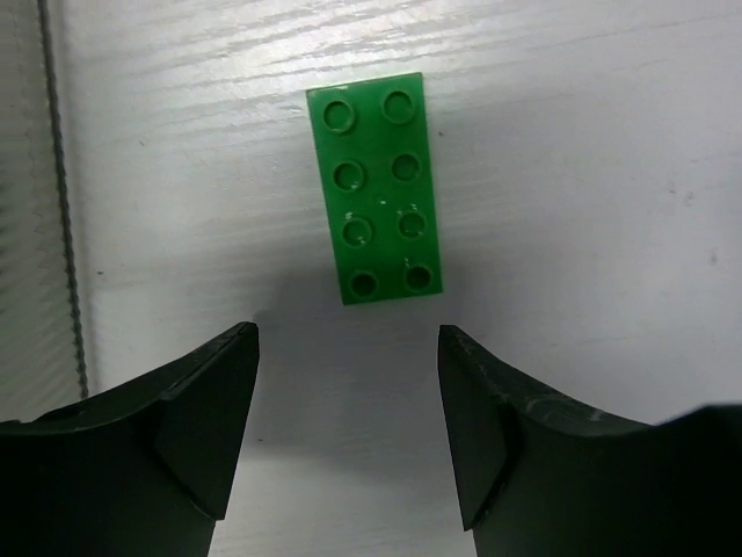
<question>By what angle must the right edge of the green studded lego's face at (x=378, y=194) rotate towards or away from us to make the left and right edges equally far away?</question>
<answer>Turn it 3 degrees towards us</answer>
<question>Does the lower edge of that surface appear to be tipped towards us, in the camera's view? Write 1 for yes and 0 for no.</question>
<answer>0</answer>
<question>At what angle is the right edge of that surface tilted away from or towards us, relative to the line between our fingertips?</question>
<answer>2 degrees away</answer>
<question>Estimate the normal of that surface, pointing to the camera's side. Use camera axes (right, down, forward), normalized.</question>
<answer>x=0.04, y=0.32, z=-0.95</answer>
